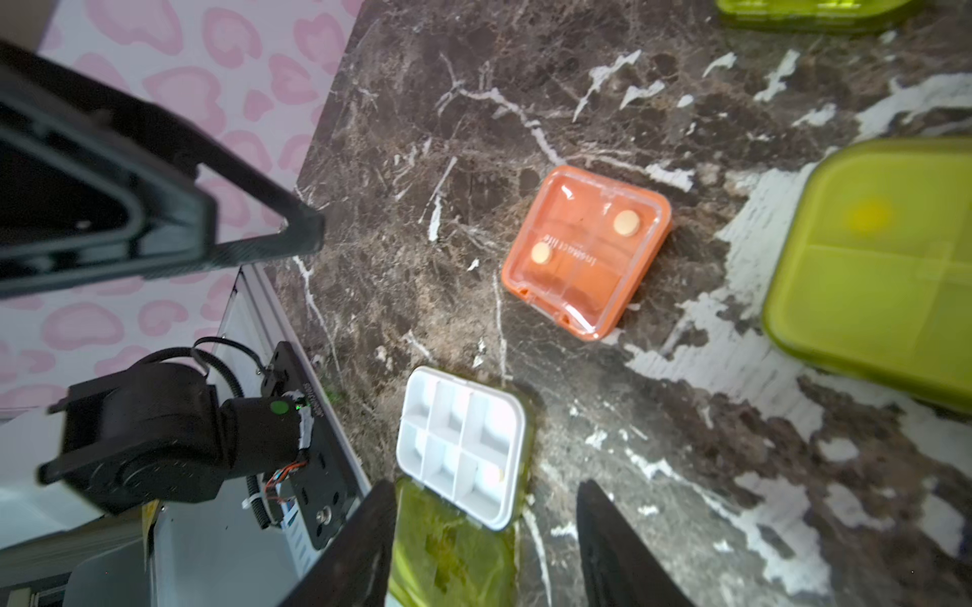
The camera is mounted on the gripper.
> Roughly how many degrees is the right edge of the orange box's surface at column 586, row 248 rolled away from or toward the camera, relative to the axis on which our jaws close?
40 degrees toward the camera.
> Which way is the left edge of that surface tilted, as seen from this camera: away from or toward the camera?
Away from the camera.
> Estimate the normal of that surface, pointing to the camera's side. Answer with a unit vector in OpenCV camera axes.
x=-0.64, y=-0.05, z=-0.77
